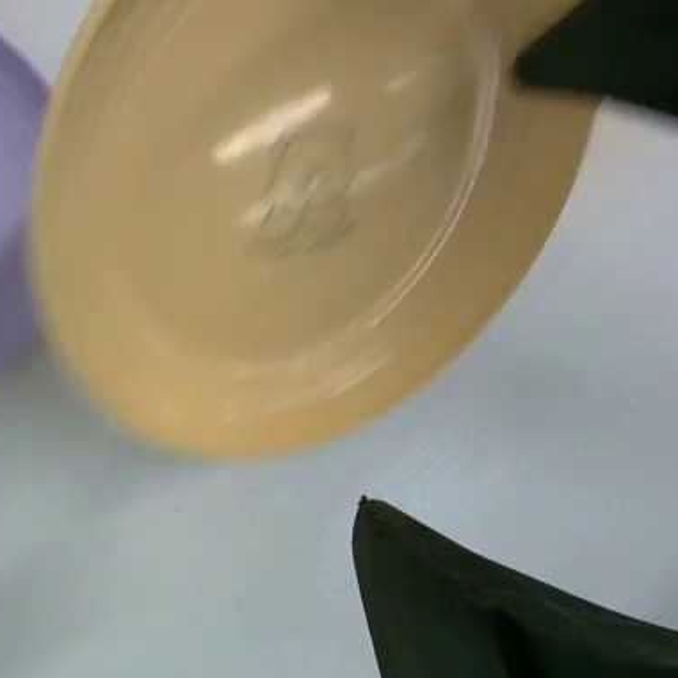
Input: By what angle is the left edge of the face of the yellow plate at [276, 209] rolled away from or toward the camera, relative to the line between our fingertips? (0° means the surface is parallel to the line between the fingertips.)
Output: 26 deg toward the camera
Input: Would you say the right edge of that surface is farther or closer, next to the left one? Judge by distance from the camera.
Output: Farther
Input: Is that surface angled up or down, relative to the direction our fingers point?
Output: Up
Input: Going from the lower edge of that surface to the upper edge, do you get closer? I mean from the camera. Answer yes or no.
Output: Yes
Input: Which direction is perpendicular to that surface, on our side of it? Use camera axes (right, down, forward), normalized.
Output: x=0.60, y=0.41, z=-0.69
